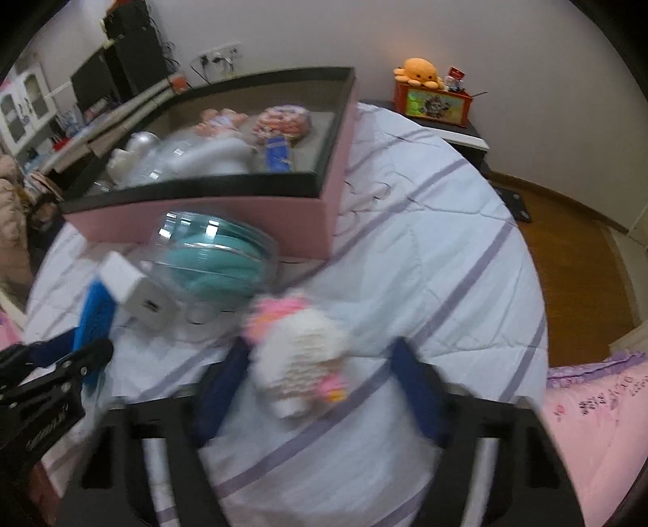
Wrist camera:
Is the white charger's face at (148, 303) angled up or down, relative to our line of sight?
down
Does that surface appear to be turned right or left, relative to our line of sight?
right
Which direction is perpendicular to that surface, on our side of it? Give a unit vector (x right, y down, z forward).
(0.86, 0.32, -0.40)
